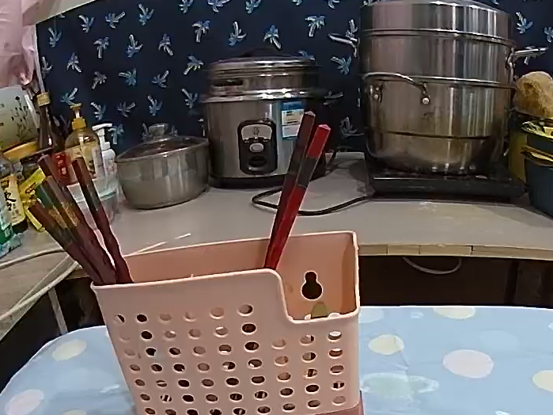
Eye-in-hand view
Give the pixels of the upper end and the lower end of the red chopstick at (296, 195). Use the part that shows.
(326, 124) and (269, 267)
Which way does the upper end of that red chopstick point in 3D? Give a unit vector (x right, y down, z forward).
[0.32, -0.89, -0.32]
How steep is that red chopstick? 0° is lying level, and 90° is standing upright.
65°
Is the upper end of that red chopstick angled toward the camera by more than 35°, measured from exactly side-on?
no
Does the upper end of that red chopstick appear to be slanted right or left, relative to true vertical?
right
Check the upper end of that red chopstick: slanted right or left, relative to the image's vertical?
right
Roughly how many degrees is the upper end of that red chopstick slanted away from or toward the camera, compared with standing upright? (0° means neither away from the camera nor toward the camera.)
toward by 4°
